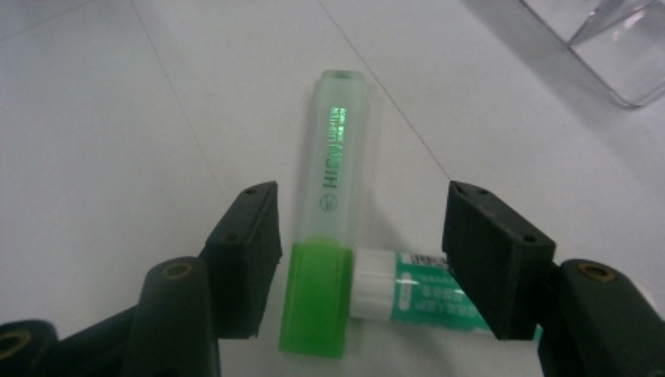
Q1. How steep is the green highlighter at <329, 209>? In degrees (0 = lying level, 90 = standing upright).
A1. 1°

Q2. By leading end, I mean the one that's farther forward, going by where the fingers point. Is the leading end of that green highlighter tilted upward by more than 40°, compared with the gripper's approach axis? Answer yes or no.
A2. yes

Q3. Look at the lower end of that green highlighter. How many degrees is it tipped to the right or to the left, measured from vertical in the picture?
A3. 7° to the left

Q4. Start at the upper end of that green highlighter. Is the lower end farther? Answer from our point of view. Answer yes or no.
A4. no

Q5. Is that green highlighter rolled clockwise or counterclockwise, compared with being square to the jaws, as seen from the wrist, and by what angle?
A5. 8° clockwise

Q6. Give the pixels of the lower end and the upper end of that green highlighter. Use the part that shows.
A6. <311, 354> and <346, 71>

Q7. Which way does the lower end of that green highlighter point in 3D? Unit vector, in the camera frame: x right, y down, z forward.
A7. x=-0.12, y=0.94, z=-0.31

